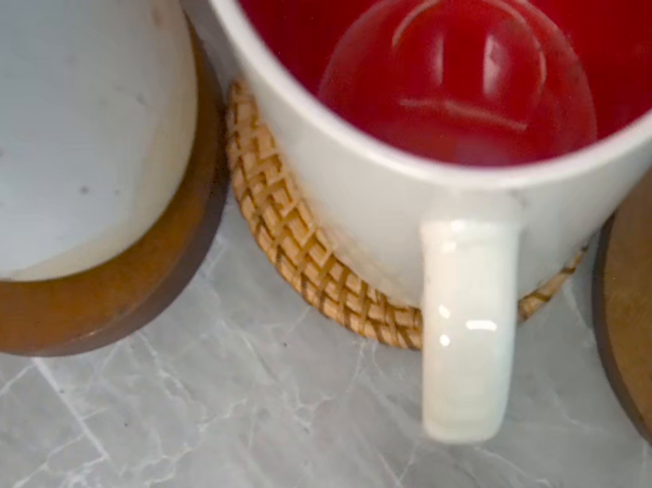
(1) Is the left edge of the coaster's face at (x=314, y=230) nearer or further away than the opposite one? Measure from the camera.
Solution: Further away
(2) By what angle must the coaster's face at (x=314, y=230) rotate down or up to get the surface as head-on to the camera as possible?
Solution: Turn it 20° down
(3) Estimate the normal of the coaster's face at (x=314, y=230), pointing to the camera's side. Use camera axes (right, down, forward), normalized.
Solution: x=-0.11, y=-0.32, z=-0.94
